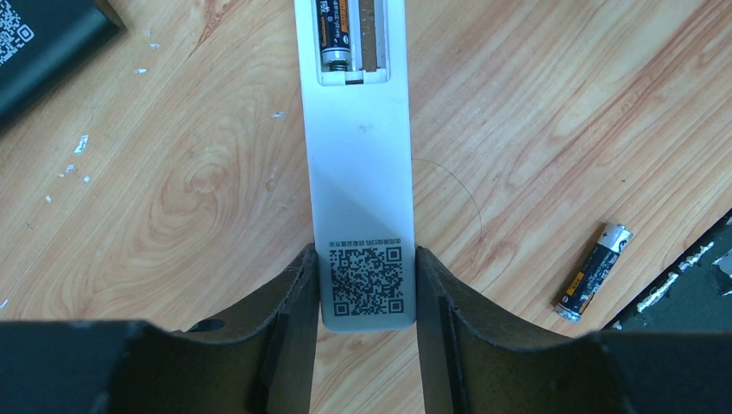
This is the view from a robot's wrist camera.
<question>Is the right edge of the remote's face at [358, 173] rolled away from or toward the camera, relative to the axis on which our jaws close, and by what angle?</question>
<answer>away by 1 deg</answer>
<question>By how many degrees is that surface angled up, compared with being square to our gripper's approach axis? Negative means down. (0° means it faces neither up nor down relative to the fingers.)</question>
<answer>43</answer>
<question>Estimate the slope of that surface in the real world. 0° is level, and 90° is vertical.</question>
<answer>2 deg</answer>
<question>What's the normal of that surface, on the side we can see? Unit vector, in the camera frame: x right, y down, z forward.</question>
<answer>[0.01, 0.14, -0.99]</answer>
